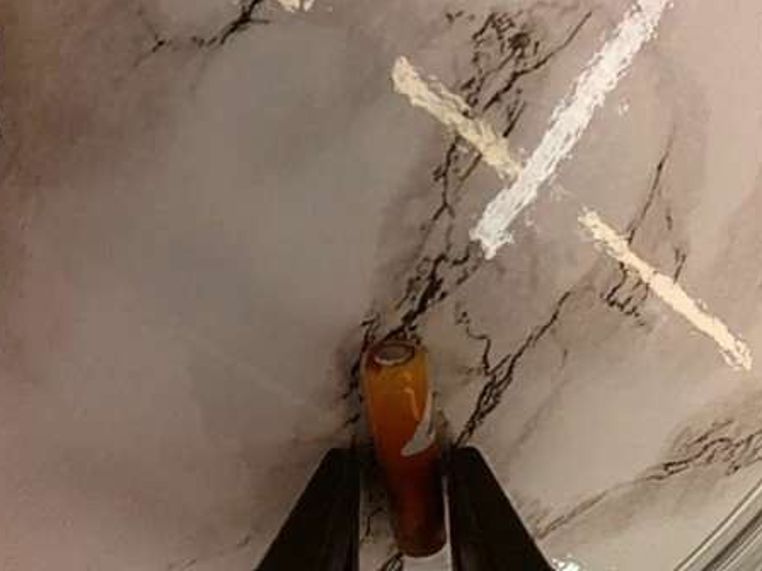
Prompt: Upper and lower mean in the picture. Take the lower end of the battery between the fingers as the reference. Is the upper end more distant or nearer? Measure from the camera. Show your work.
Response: Ends: upper (x=390, y=339); lower (x=424, y=556)
Axis, lower to upper (right, down, forward): x=-0.13, y=-0.91, z=-0.39
Result: Nearer

